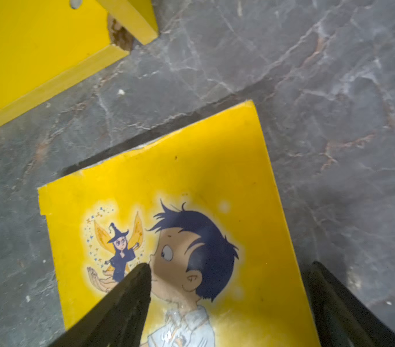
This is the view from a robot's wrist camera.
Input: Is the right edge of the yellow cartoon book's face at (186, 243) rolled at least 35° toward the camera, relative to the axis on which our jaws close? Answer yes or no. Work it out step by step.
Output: Normal (right, down, forward): (-0.39, 0.02, -0.92)
Line between the fingertips: (0.99, 0.00, -0.15)
Result: no
